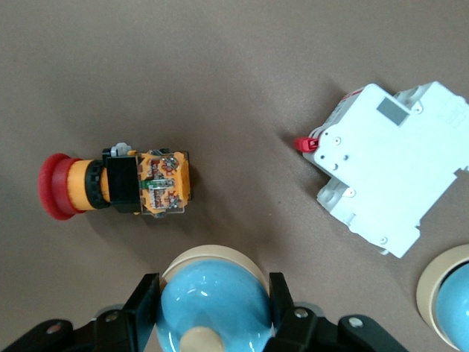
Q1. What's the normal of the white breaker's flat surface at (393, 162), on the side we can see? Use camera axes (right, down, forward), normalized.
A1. (-0.07, 0.12, -0.99)

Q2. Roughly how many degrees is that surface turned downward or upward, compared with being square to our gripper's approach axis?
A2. down by 1 degree

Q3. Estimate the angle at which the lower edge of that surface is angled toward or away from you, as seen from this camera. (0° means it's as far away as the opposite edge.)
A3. away by 5 degrees

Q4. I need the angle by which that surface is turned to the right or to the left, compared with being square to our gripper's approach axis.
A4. left by 5 degrees

